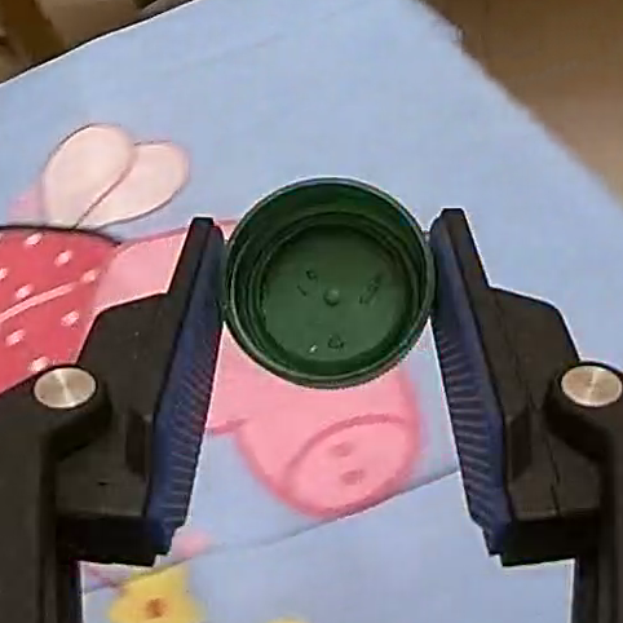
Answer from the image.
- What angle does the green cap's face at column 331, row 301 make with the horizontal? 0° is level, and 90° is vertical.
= 33 degrees
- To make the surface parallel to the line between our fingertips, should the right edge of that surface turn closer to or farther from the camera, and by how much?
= turn it farther from the camera by 6 degrees
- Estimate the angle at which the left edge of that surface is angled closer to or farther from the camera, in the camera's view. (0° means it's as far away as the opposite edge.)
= farther by 4 degrees
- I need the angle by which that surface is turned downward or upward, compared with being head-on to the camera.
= up by 4 degrees
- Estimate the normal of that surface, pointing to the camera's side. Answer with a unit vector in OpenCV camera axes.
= x=-0.10, y=-0.06, z=-0.99
